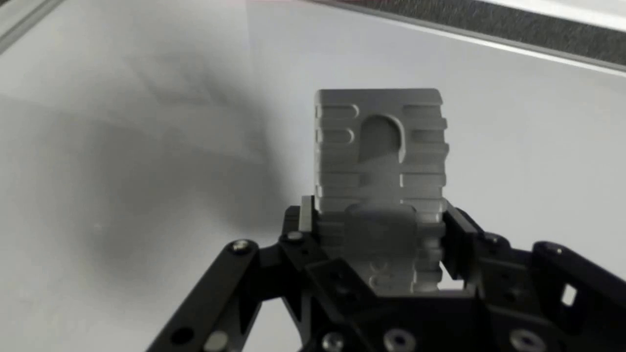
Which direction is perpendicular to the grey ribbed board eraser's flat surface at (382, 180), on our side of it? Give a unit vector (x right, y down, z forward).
[0.02, 0.05, -1.00]
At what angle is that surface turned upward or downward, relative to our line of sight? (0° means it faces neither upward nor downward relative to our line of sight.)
down by 4 degrees
